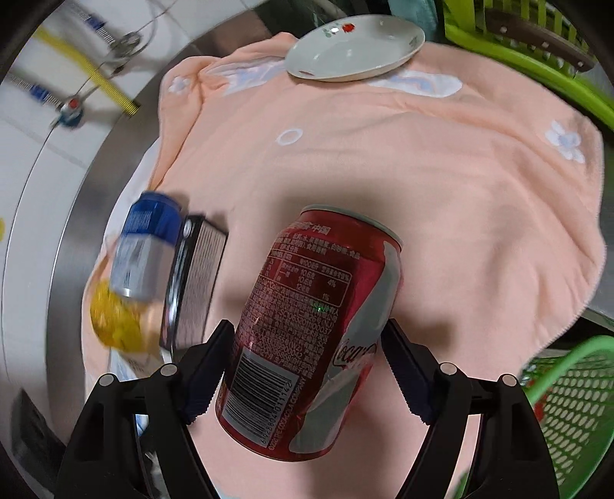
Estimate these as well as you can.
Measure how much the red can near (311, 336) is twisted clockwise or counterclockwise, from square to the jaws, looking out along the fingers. CW by 22 degrees.
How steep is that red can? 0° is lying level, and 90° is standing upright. 4 degrees.
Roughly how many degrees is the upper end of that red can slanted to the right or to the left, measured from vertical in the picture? Right by 21 degrees.
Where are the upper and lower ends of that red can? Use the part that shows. (354, 213) and (263, 455)
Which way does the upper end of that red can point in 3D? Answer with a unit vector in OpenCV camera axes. x=0.34, y=-0.91, z=0.23
